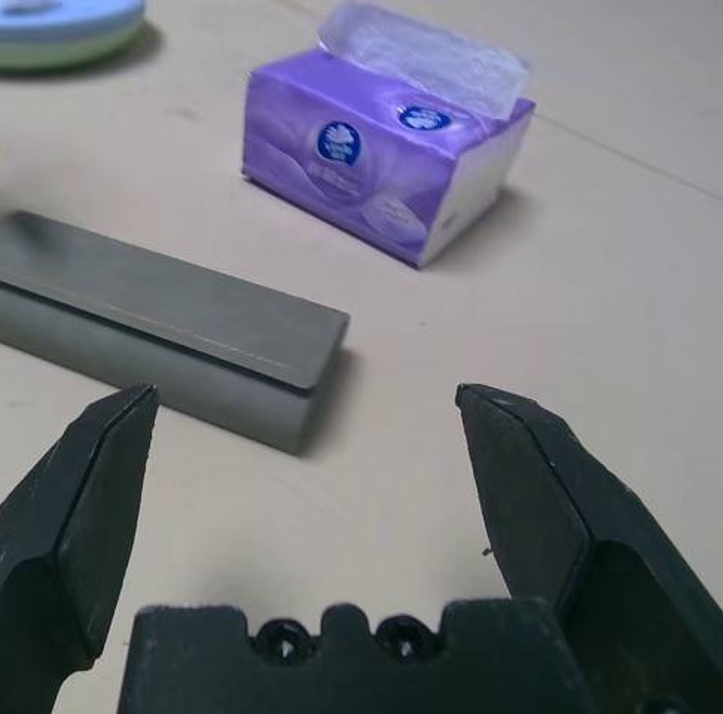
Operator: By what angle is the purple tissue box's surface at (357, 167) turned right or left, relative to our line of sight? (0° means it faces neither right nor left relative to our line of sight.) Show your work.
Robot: Normal (right, down, forward): [-0.53, 0.47, -0.70]
Result: 33° left.
